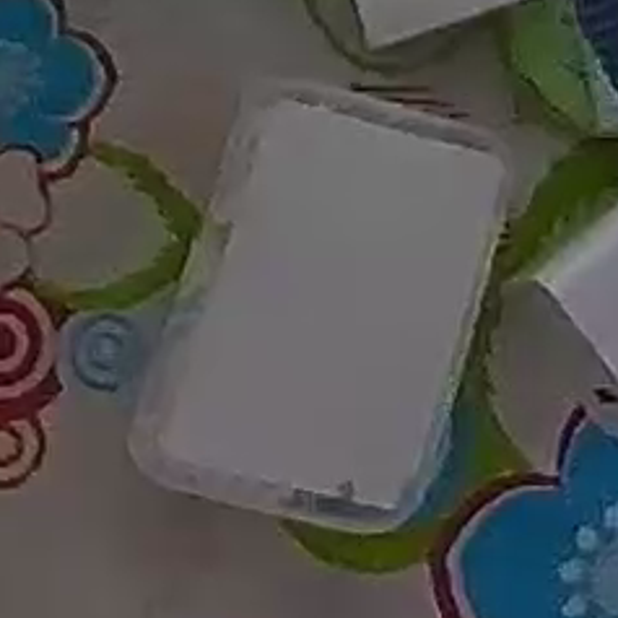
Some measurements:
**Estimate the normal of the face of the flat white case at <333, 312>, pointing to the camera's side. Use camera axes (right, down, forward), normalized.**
(0.26, -0.06, -0.96)

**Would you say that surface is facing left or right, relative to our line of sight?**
Right

